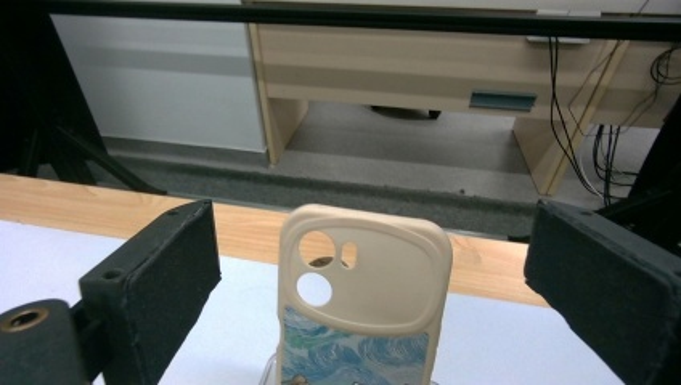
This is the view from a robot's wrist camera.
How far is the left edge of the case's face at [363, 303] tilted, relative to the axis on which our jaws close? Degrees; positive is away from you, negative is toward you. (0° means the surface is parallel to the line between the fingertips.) 12
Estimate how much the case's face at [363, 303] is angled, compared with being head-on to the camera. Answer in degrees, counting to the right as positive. -10
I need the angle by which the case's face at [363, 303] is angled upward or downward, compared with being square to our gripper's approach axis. 4 deg up
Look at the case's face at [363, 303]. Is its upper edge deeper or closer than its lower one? closer
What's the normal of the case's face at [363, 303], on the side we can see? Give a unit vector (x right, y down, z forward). [-0.20, 0.23, -0.95]
